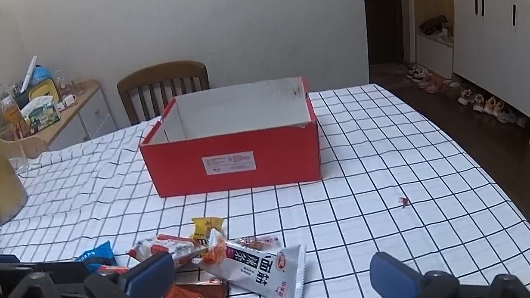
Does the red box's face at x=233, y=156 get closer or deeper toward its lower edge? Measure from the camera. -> deeper
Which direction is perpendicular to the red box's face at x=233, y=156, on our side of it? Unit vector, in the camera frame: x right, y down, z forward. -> (-0.02, 0.57, -0.82)
